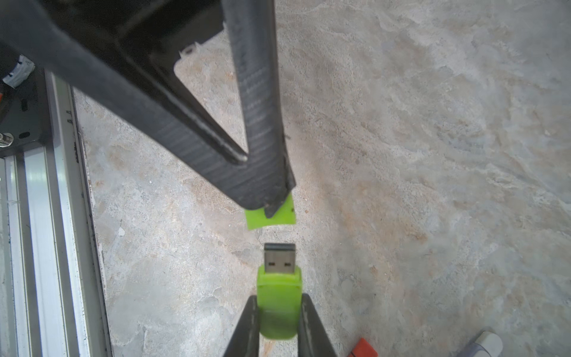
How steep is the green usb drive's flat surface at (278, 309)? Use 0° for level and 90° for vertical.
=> 26 degrees
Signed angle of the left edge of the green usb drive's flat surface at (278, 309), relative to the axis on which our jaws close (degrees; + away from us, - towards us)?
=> 1
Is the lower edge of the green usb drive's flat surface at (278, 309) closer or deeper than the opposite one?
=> Deeper
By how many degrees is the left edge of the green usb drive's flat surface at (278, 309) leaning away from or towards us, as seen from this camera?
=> 2 degrees away from us
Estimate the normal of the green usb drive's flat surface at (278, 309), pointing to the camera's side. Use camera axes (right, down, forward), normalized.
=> (0.01, 0.15, -0.99)
